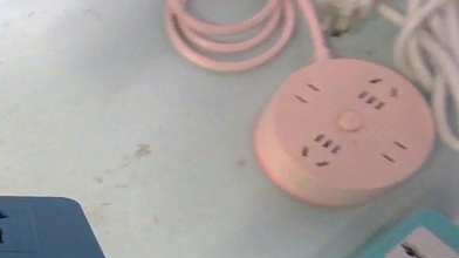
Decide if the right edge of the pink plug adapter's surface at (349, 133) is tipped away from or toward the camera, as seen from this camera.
Away from the camera
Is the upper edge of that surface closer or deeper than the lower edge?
Deeper
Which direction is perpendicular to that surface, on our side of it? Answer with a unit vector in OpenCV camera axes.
x=0.28, y=-0.52, z=-0.81
